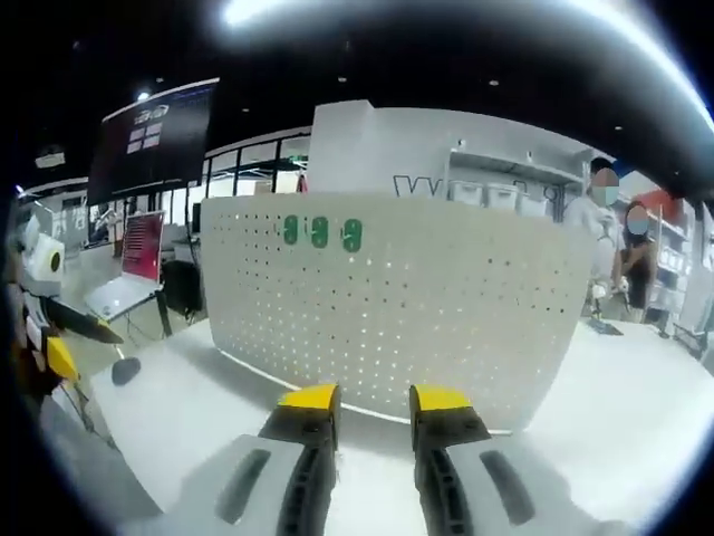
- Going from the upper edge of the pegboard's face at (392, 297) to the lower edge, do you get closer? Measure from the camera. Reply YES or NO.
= NO
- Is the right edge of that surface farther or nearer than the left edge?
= Nearer.
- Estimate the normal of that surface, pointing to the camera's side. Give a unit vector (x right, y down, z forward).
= x=-0.35, y=0.20, z=-0.92
